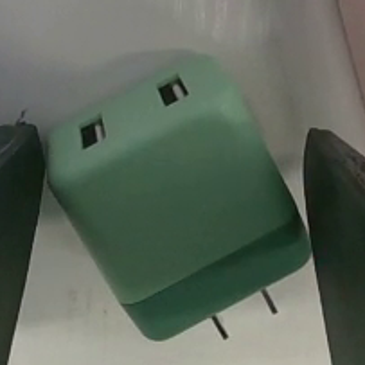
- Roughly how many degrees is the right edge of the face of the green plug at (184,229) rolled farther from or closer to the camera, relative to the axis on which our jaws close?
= 11 degrees farther.
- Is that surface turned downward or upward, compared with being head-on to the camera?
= Down.
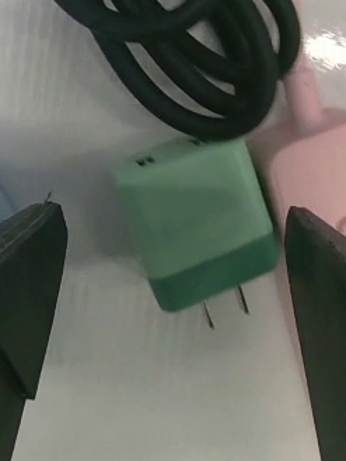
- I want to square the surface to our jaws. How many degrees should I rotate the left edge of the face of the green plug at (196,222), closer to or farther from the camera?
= Turn it 15 degrees farther from the camera.
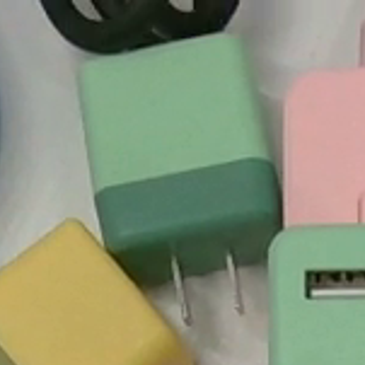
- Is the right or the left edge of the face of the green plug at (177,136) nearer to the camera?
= Right.
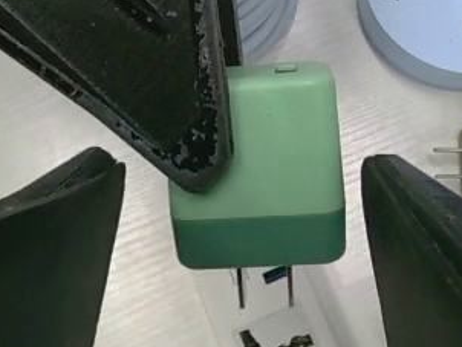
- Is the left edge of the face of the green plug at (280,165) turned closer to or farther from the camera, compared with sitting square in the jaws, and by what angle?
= 3 degrees farther.
